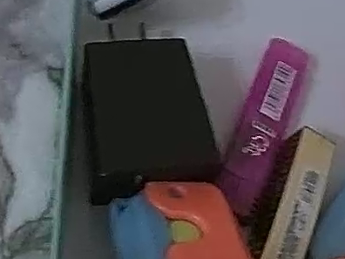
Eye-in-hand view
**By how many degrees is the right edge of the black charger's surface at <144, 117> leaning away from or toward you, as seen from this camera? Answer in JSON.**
{"direction": "away", "degrees": 12}

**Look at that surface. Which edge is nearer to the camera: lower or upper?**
lower

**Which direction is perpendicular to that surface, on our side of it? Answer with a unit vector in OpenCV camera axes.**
(0.23, -0.45, -0.87)

